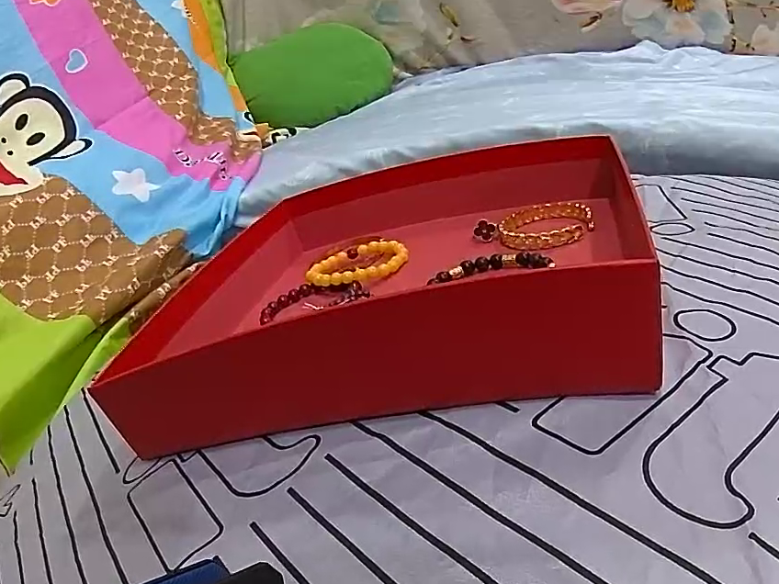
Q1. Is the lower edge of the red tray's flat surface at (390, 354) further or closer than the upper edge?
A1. Further.

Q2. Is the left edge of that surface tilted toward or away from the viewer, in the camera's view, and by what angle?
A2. 15 degrees away.

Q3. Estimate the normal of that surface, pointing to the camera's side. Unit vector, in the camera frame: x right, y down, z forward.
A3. [-0.23, 0.49, -0.84]

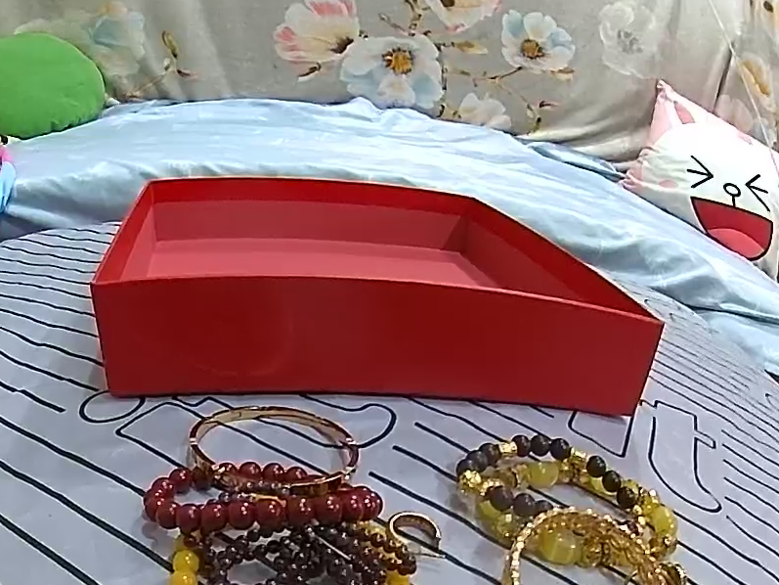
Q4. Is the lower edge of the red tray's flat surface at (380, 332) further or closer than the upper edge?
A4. Further.

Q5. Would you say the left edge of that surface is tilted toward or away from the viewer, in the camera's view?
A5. Toward.

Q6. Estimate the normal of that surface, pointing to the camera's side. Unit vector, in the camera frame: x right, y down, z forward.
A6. [0.25, 0.38, -0.89]

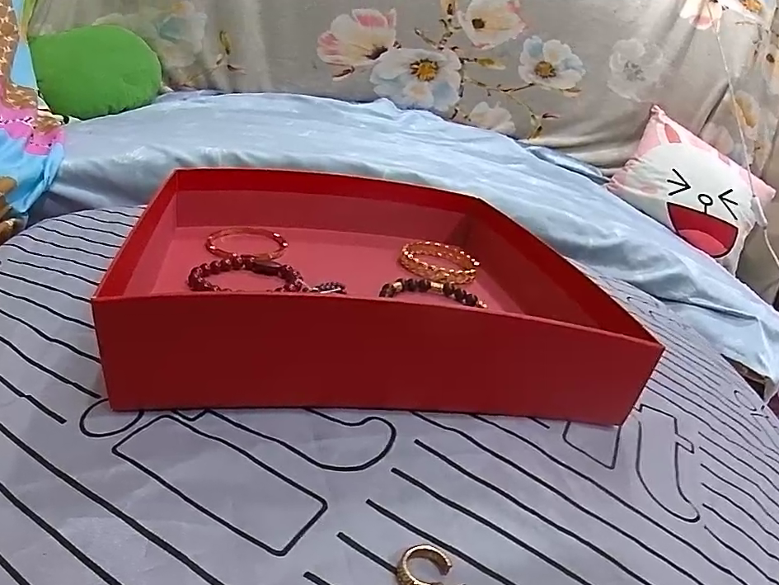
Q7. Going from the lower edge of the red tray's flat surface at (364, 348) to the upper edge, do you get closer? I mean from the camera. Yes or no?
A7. Yes.

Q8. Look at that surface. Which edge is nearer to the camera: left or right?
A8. Left.

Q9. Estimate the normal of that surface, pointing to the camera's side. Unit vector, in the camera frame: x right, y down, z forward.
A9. [0.23, 0.45, -0.86]

